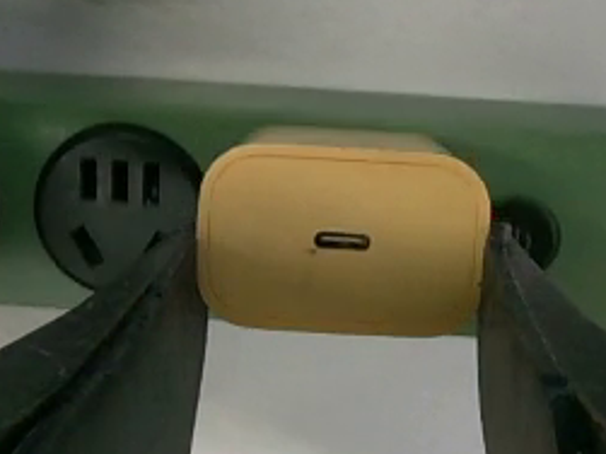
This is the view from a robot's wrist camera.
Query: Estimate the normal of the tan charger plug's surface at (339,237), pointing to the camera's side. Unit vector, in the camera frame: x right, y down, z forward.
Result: [-0.09, 0.35, -0.93]
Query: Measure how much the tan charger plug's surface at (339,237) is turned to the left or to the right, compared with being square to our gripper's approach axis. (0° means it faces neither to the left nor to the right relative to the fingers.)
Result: 0°
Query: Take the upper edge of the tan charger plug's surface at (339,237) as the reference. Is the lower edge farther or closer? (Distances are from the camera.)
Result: farther
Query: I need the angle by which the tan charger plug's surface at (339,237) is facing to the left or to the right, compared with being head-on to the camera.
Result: 3° to the left
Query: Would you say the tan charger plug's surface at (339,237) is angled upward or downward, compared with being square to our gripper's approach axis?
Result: upward
